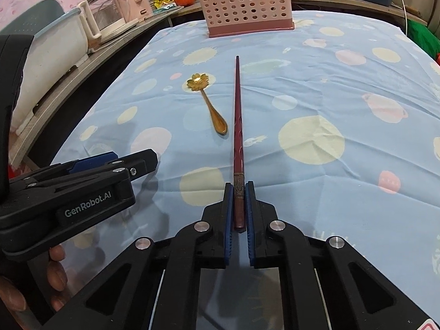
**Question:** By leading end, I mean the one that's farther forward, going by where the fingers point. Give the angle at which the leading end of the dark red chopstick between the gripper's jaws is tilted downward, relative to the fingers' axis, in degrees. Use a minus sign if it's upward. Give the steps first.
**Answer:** Ends: upper x=237, y=55; lower x=239, y=232
Axis, lower to upper (right, down, forward): [0.05, -0.82, 0.58]
Fingers: [0.10, -0.37, 0.92]
Result: -33

